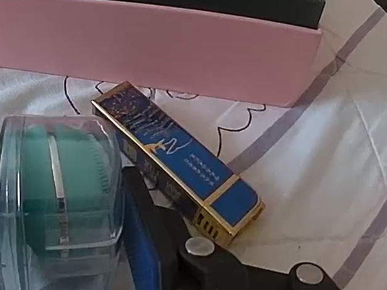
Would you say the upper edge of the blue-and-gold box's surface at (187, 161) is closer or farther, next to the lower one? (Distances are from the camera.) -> Farther
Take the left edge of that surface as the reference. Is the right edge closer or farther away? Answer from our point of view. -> Farther away
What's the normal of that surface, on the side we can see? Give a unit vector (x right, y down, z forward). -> (0.13, -0.57, -0.81)
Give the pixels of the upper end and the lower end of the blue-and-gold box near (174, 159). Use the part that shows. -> (104, 88) and (243, 230)
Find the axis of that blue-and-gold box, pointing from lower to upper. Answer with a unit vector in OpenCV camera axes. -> (-0.69, -0.65, 0.33)
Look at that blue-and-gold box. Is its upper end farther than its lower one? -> Yep
